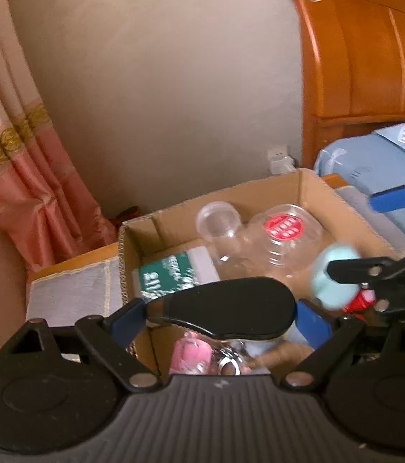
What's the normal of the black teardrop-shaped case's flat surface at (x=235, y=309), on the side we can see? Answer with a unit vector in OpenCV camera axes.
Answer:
[-0.05, -0.67, -0.74]
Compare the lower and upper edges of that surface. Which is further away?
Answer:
upper
